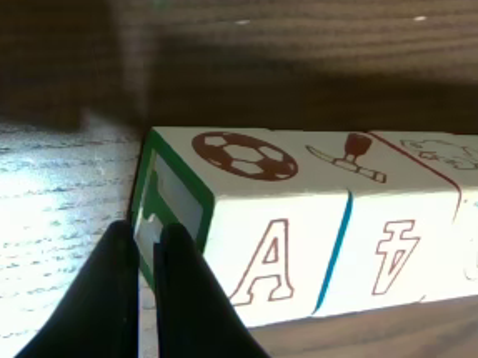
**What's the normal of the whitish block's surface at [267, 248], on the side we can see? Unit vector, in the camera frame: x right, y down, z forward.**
[0.48, 0.48, -0.74]

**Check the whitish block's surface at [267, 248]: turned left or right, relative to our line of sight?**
Right

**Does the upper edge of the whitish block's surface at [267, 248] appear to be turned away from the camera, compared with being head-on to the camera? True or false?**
False

